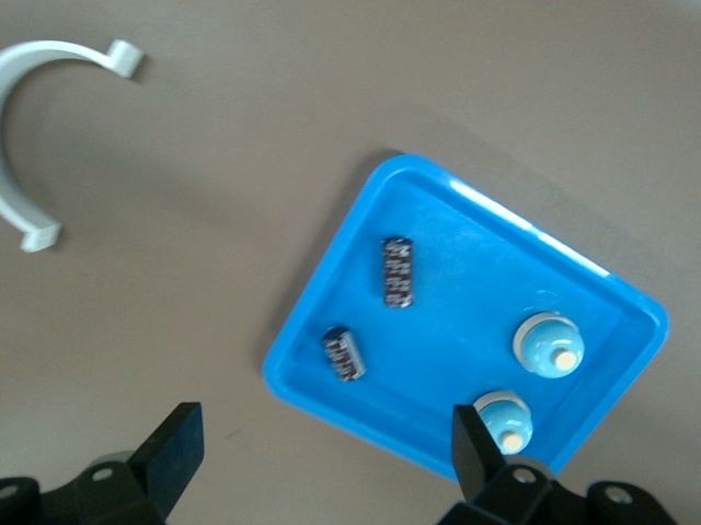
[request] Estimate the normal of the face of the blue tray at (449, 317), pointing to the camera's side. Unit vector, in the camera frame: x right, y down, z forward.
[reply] x=0.03, y=0.25, z=-0.97
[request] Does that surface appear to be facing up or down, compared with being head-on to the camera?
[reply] down
